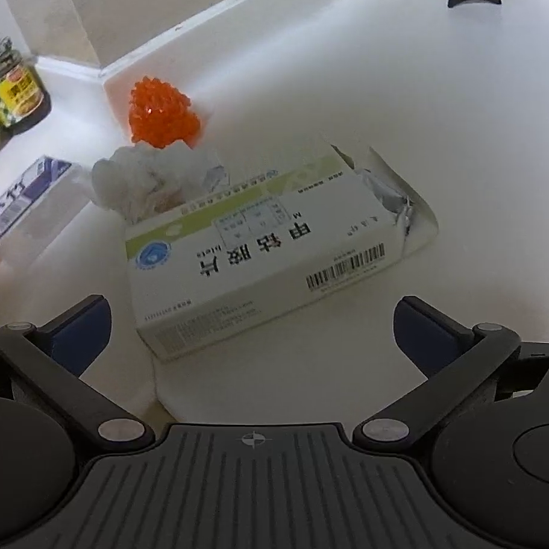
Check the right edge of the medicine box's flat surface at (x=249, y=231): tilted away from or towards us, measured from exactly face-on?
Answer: Towards us
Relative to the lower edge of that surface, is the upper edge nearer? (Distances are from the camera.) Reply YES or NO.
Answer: NO
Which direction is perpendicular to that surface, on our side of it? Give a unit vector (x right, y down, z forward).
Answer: x=-0.23, y=-0.60, z=-0.77
